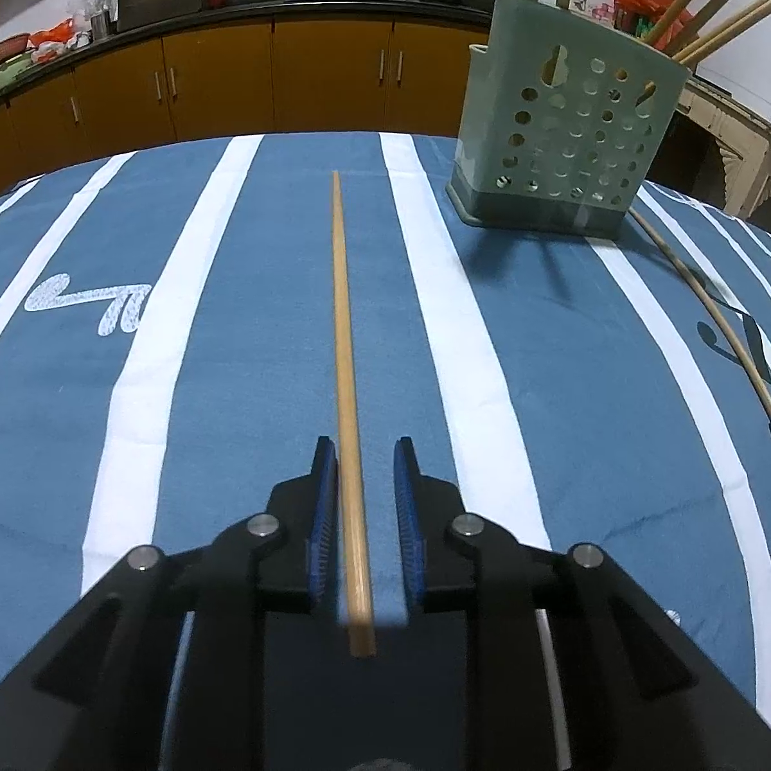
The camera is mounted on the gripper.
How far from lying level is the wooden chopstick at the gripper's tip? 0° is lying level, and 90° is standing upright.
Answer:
1 deg
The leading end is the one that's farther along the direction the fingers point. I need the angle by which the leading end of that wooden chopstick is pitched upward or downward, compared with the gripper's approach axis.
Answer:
35 deg up
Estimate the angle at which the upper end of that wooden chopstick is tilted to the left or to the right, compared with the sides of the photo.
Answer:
3 deg left
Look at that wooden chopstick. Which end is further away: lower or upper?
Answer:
Upper
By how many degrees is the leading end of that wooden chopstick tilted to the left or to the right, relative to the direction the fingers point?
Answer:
5 deg left
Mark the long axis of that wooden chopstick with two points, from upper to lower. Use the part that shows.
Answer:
<336, 171> and <364, 657>
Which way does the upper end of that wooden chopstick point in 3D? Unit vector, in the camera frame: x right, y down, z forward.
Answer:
x=-0.11, y=-0.82, z=0.57
